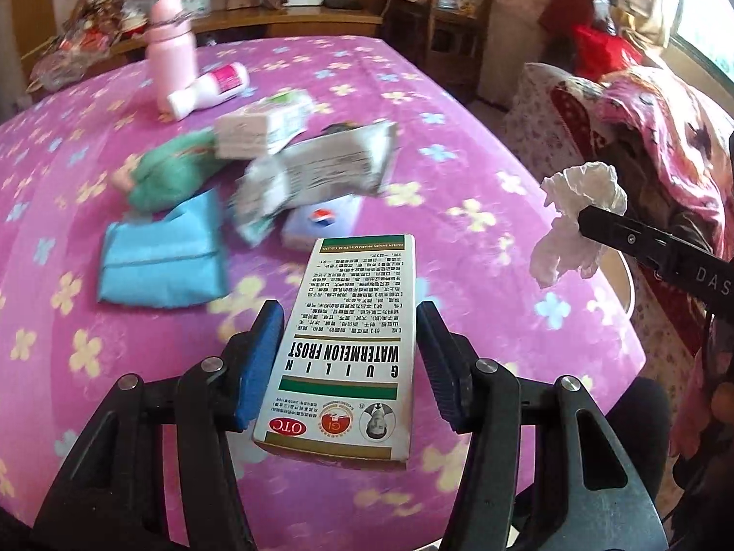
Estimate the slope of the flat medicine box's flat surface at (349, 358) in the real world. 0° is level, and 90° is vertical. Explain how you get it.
Normal (right, down, forward): (-0.12, -0.72, -0.68)
Up: (0.16, -0.52, -0.84)
Result: 22 degrees
